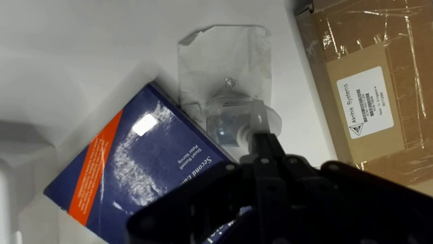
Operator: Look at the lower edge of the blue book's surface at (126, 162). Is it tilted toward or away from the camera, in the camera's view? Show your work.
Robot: Normal (right, down, forward): [0.07, 0.17, -0.98]
Result: Away
